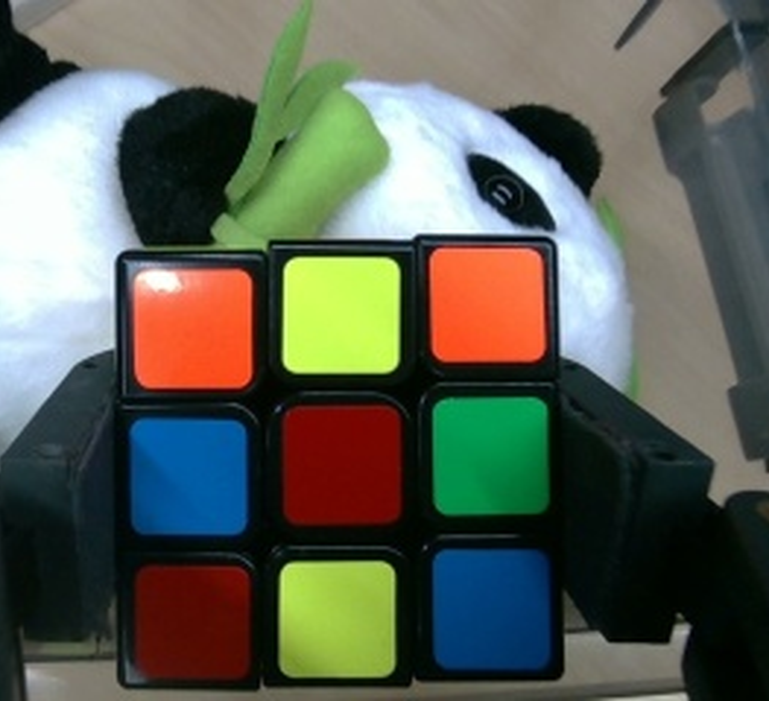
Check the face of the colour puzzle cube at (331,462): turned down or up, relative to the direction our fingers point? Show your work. Normal (right, down, forward): [0.17, -0.05, -0.98]
Fingers: [-0.18, -0.31, 0.93]
Result: up
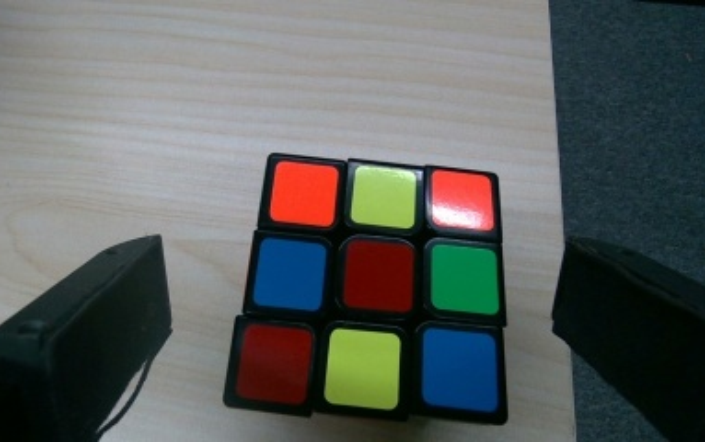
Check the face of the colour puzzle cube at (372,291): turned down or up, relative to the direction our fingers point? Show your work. Normal (right, down, forward): [0.12, -0.31, -0.94]
Fingers: [-0.07, -0.31, 0.95]
Result: up
